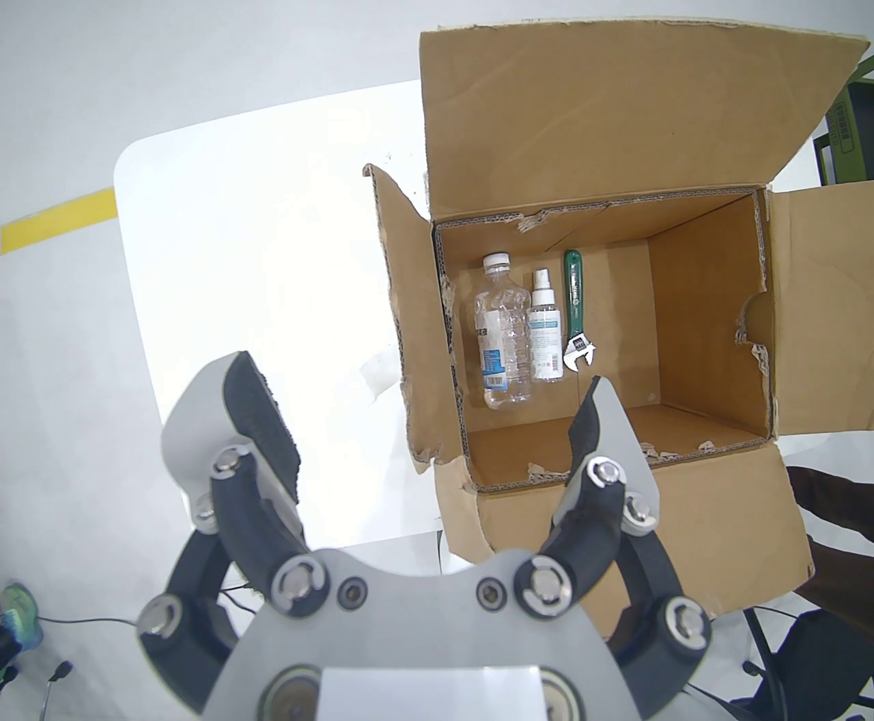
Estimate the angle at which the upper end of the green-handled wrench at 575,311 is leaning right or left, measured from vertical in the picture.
left by 4 deg
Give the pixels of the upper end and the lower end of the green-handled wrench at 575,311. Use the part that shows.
571,250 and 578,371
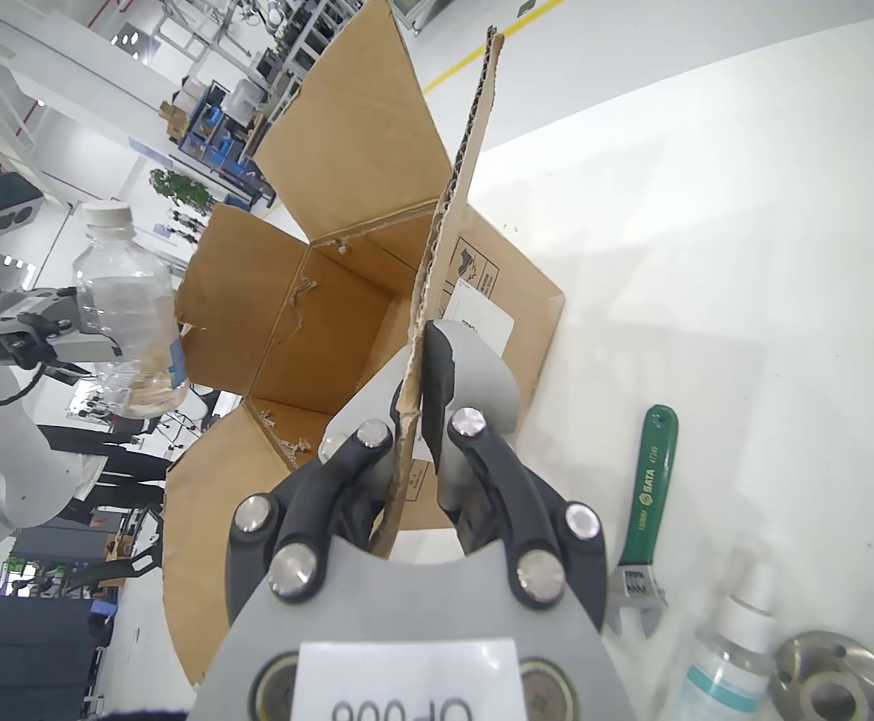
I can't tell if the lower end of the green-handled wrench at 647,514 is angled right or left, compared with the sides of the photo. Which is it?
left
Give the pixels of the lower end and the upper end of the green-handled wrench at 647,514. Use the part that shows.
624,637 and 662,405
